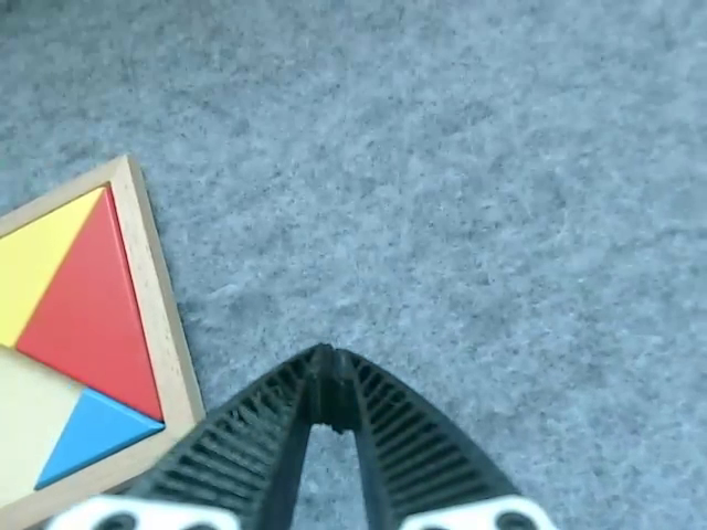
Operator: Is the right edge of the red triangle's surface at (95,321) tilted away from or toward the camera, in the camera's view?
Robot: toward
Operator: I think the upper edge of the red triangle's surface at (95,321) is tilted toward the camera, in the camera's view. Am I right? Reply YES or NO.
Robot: NO
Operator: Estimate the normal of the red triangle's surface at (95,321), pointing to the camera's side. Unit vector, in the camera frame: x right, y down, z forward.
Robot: [-0.24, -0.35, -0.91]
